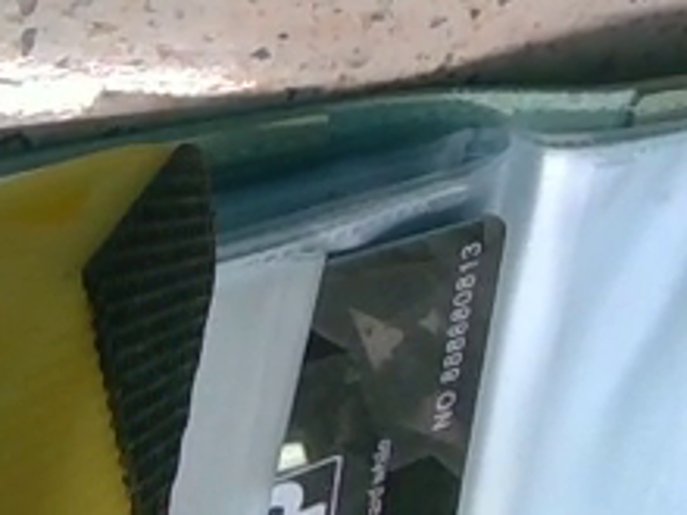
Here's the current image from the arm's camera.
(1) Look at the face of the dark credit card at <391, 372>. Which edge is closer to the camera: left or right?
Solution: The left edge.
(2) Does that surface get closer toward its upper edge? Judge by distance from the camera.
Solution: Yes.
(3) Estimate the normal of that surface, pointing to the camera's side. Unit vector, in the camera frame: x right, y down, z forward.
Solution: [0.51, 0.57, -0.65]
